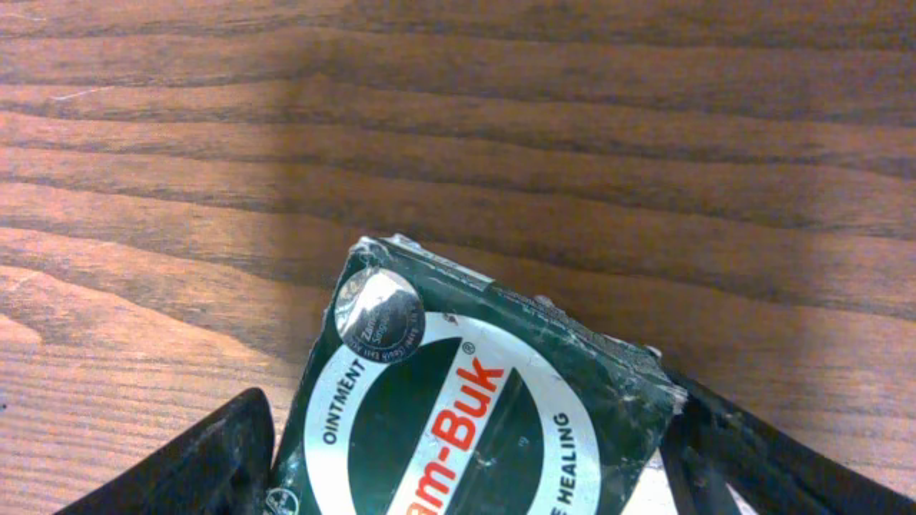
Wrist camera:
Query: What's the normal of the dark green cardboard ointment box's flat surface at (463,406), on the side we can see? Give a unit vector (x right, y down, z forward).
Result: x=-0.15, y=0.05, z=-0.99
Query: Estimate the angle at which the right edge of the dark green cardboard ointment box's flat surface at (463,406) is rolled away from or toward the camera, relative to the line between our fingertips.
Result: Toward by 9°
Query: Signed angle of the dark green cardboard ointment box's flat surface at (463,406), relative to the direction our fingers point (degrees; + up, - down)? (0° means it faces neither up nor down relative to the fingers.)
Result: 22
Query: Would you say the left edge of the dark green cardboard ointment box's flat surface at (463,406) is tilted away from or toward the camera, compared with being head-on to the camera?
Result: Away
